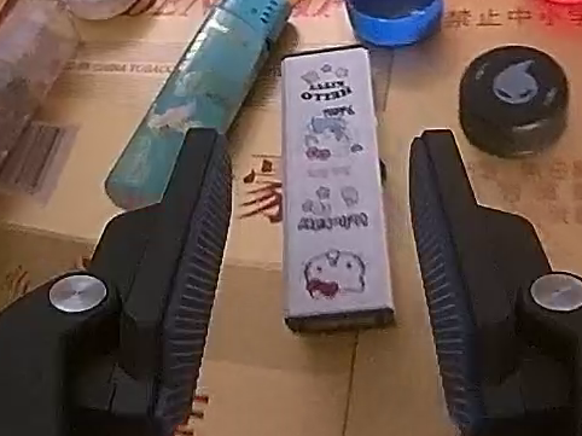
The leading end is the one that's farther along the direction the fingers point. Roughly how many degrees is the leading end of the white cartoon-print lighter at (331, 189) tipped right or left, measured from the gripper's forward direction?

left by 4°

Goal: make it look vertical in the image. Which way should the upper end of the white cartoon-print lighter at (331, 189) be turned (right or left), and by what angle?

turn it right by 4°

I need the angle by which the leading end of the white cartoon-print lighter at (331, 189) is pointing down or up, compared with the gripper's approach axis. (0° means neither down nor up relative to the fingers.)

up by 30°

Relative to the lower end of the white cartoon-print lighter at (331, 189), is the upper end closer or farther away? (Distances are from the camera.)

farther away

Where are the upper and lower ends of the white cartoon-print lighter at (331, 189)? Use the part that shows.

(321, 48) and (341, 329)

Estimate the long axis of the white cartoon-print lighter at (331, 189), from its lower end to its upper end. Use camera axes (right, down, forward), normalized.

x=-0.03, y=-0.90, z=0.43

